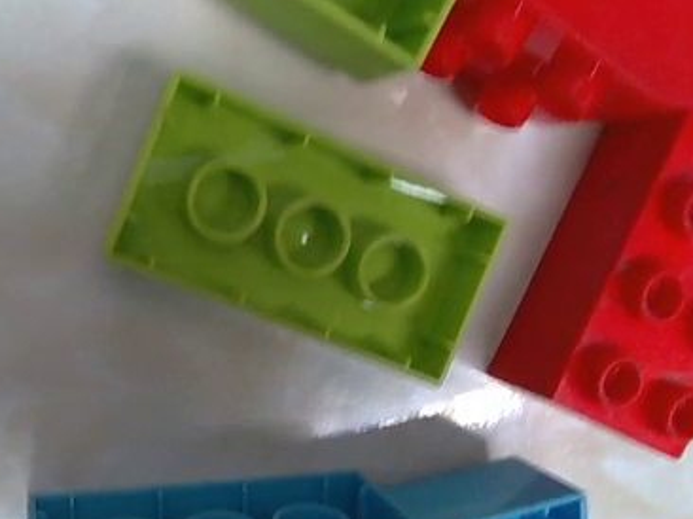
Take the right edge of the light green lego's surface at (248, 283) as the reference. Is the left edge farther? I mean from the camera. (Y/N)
N
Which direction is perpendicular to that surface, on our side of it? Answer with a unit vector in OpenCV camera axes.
(0.41, 0.16, -0.90)
